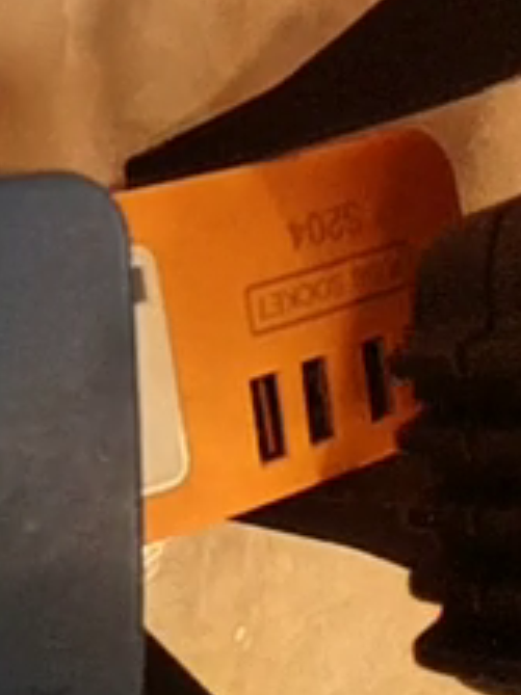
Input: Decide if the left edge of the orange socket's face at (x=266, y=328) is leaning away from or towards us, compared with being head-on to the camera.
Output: Towards
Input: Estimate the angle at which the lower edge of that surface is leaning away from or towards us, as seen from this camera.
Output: Away by 3°
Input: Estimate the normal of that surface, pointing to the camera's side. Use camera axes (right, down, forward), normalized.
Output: (0.48, 0.06, -0.88)
